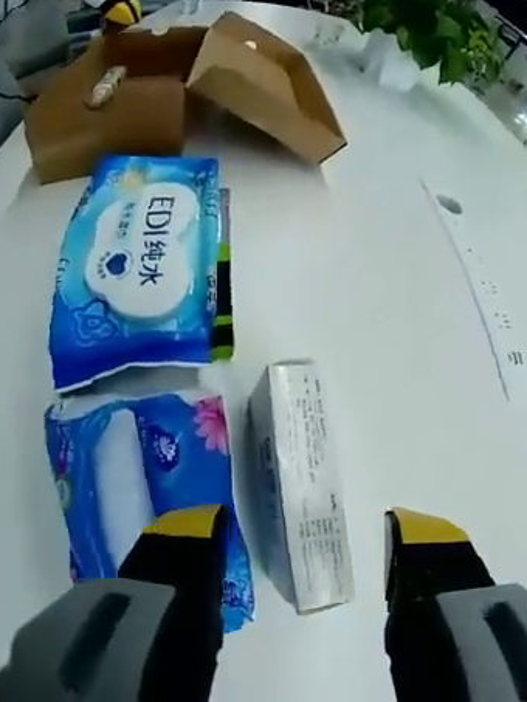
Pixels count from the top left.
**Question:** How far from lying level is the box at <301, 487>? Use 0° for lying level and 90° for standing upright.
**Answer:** 2 degrees

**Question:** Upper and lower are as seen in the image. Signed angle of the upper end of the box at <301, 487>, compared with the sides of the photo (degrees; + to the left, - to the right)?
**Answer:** 10

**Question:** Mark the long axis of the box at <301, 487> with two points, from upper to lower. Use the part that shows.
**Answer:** <281, 362> and <323, 609>

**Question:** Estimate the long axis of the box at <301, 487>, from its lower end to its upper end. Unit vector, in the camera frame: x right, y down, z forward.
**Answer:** [-0.11, -0.91, 0.39]

